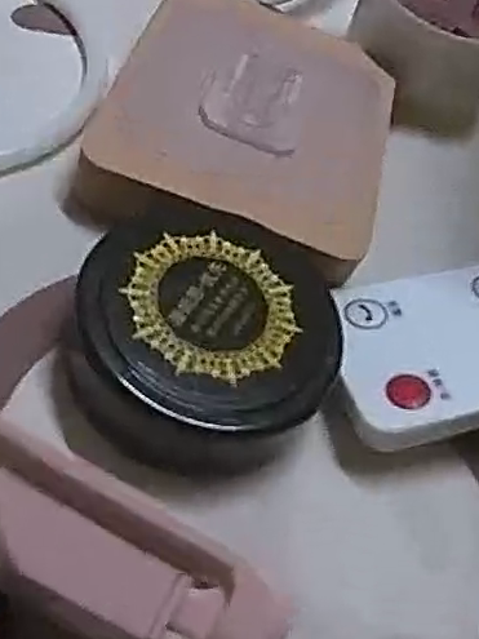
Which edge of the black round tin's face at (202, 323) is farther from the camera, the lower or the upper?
The upper edge.
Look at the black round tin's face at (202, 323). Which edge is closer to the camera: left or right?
The left edge.
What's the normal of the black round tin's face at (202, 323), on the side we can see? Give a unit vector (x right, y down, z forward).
x=0.32, y=-0.53, z=-0.79
